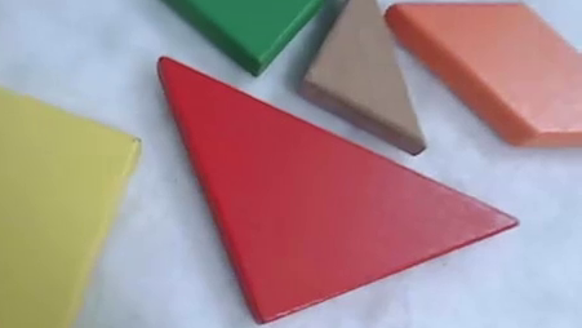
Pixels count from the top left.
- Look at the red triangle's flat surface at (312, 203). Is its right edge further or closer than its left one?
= Further
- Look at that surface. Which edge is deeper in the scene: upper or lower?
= The upper edge
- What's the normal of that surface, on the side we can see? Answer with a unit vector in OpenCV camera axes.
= x=0.22, y=-0.33, z=-0.92
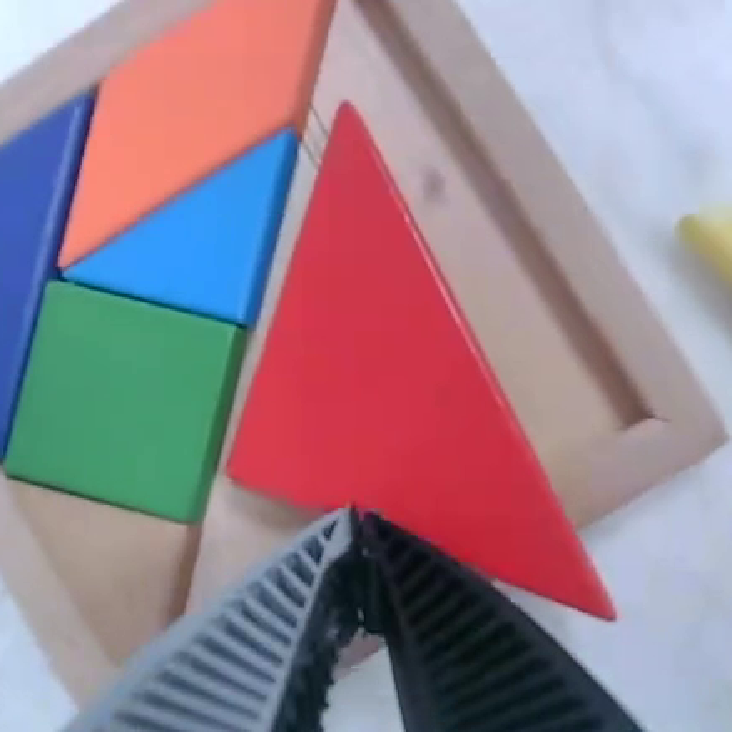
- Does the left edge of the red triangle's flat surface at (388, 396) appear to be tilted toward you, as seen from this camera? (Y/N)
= N
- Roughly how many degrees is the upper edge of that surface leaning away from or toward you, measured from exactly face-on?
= 1° away from me
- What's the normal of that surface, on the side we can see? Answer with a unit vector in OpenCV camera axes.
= x=-0.23, y=-0.06, z=-0.97
